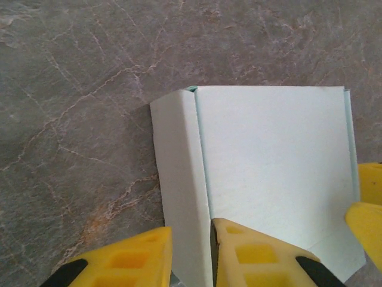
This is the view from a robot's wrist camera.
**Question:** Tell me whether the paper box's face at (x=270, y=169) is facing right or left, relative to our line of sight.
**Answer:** right

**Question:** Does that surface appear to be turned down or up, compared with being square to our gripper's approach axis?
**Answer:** up

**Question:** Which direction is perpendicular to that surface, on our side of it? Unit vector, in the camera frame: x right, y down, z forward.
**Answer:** (0.53, -0.05, -0.84)

